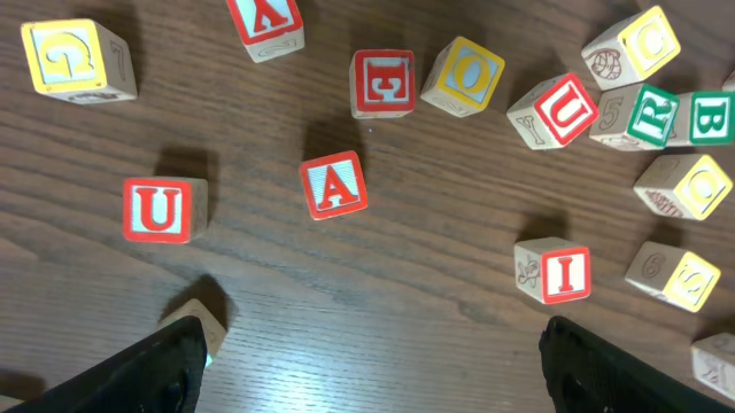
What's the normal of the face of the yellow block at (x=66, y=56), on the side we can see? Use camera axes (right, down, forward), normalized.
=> x=0.12, y=0.15, z=-0.98
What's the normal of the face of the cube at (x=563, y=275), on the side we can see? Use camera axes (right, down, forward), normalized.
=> x=0.11, y=0.10, z=-0.99
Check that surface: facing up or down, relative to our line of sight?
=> Down
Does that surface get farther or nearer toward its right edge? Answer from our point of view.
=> Farther
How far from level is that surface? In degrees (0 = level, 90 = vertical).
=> 1°
